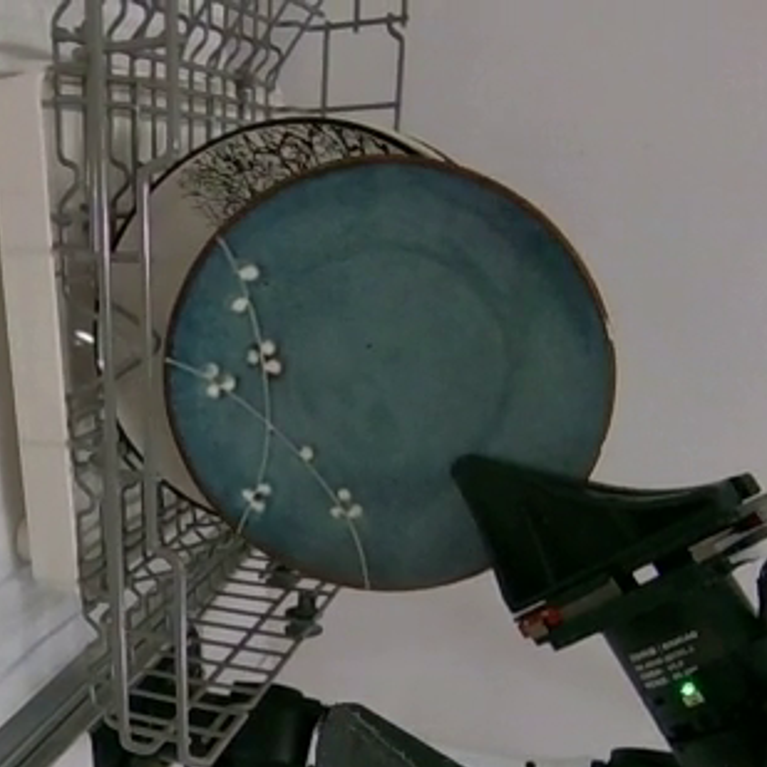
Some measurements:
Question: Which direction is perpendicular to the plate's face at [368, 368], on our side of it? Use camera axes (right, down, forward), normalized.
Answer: (-0.11, 0.23, -0.97)

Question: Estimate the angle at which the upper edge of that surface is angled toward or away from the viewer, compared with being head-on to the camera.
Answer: toward the viewer by 13°

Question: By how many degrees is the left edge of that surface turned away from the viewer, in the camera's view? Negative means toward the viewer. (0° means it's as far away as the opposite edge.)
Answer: 7

